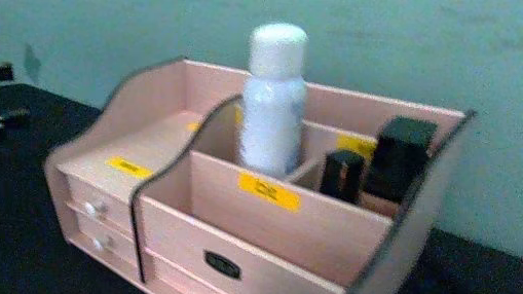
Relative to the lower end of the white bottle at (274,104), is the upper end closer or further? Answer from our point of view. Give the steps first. Ends: upper (283,24); lower (265,176)
Axis, lower to upper (right, down, forward): [0.08, -0.93, -0.35]
Result: Closer.
